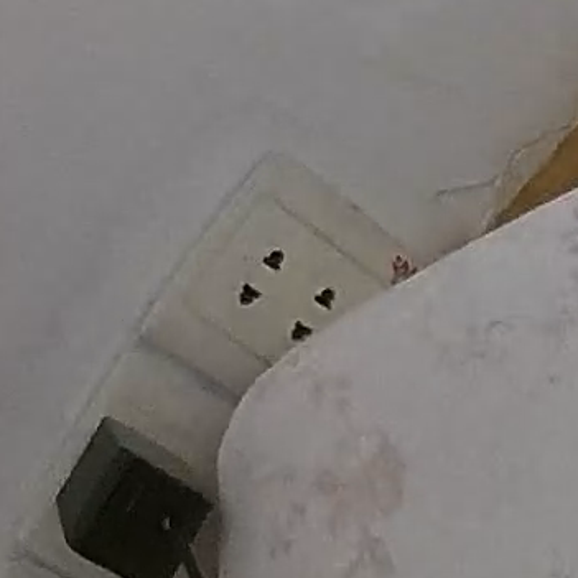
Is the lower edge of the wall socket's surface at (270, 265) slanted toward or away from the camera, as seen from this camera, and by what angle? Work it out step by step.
Normal (right, down, forward): (0.17, -0.01, -0.99)
Result: toward by 2 deg
